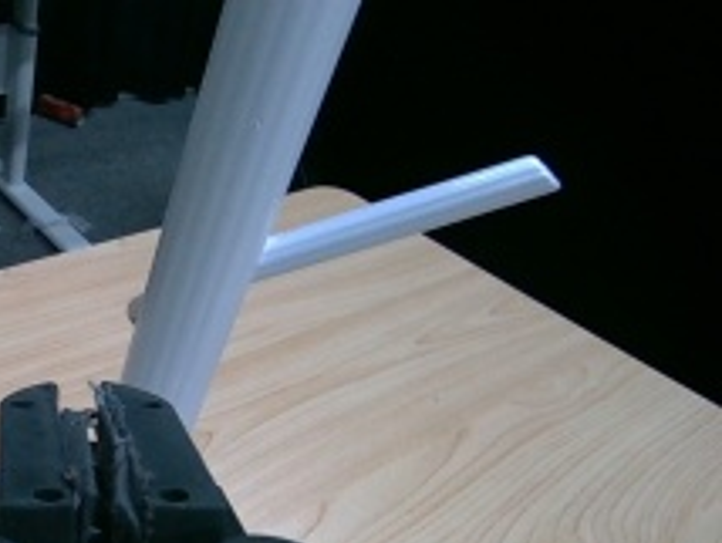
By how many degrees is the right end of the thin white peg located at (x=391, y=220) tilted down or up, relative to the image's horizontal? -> up by 18°
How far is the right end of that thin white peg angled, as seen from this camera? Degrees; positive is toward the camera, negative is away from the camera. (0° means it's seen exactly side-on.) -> -7
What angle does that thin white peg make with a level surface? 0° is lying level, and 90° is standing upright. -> 32°
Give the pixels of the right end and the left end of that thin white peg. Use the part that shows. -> (x=557, y=167) and (x=254, y=264)
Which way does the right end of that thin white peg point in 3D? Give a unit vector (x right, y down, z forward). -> x=0.96, y=-0.28, z=0.07
